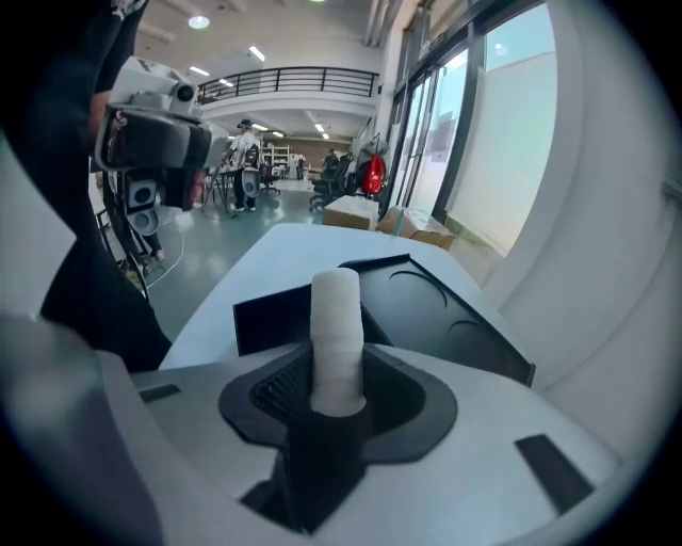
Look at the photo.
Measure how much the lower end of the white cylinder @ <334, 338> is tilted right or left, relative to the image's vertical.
right by 3°

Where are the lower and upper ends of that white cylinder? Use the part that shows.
<339, 416> and <331, 268>

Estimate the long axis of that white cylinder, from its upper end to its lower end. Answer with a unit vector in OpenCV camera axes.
(0.05, 0.94, -0.33)

